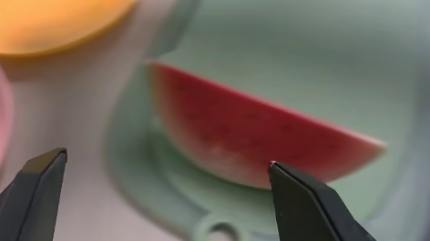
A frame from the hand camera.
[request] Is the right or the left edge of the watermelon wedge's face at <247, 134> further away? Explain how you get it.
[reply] Normal (right, down, forward): [-0.27, 0.51, -0.81]
Result: The left edge.
